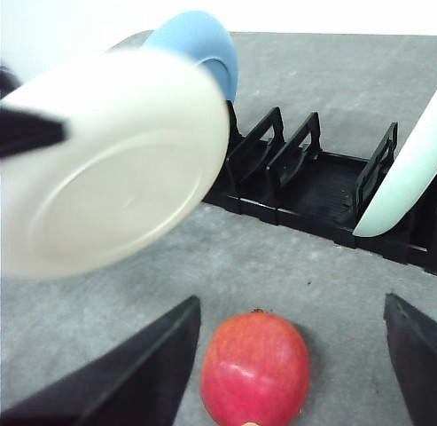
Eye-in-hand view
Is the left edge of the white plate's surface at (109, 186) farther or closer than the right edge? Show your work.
Normal (right, down, forward): (0.63, 0.59, -0.50)
Result: closer
